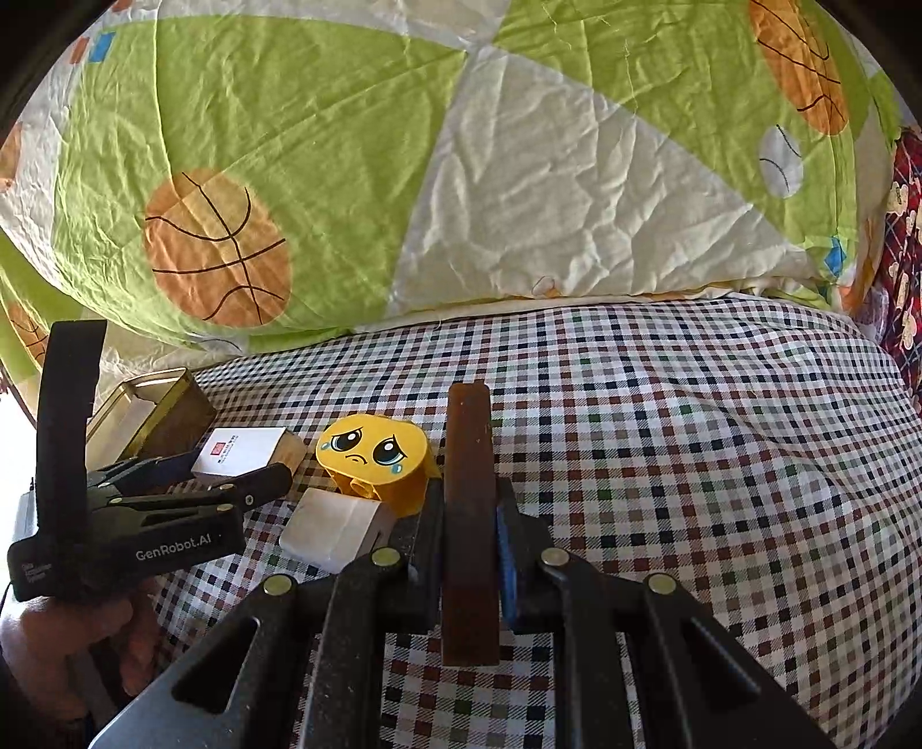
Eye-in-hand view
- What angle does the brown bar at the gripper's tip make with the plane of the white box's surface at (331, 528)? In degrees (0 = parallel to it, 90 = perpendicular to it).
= 13 degrees
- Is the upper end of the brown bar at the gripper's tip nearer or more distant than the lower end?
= more distant
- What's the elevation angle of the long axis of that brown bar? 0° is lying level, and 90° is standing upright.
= 8 degrees
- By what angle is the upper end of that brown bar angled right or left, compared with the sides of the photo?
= 0 degrees
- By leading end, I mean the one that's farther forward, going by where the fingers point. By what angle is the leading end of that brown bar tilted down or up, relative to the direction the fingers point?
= up by 36 degrees
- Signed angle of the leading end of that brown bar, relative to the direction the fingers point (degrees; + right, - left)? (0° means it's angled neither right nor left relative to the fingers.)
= 0
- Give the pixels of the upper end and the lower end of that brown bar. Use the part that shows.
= (468, 382) and (469, 666)
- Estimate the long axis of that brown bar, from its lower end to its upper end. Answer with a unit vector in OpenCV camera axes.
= [0.01, -0.74, 0.67]
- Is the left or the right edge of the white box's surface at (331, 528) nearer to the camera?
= the right edge
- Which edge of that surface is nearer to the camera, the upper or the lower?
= the lower edge
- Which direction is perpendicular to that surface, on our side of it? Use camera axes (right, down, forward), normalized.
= [-0.24, -0.80, -0.55]
